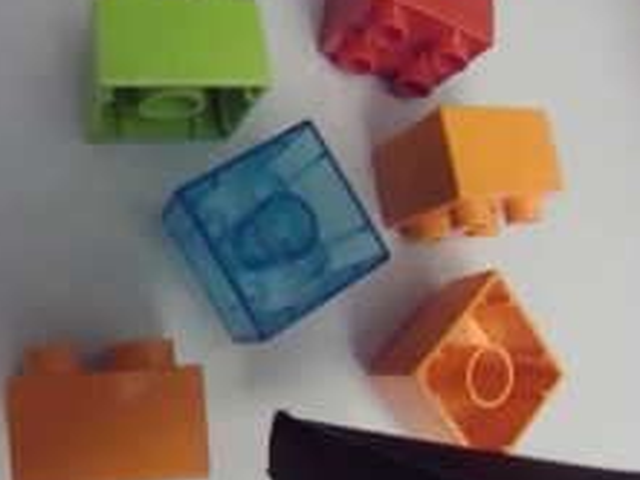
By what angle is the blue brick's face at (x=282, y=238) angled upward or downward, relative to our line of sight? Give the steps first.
Normal (right, down, forward): x=0.34, y=-0.17, z=-0.92
Result: 11 degrees upward
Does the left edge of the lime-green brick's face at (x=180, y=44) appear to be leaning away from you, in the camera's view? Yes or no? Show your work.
Normal (right, down, forward): x=0.40, y=-0.17, z=-0.90
Result: No
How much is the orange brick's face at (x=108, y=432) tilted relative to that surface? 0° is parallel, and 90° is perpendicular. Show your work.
Normal (right, down, forward): x=0.37, y=-0.18, z=-0.91
Other normal: x=0.40, y=-0.17, z=-0.90
Result: 2 degrees
